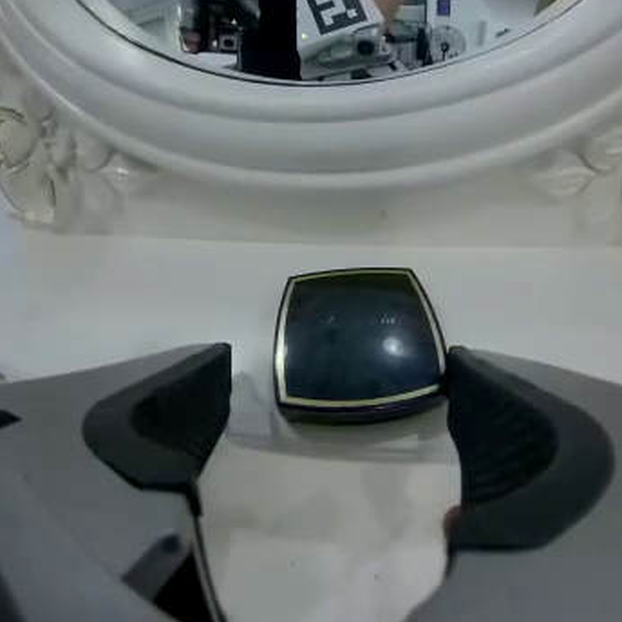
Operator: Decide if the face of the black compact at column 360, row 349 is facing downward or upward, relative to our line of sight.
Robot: Up
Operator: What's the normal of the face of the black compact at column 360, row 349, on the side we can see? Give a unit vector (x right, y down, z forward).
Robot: [-0.13, -0.49, -0.86]
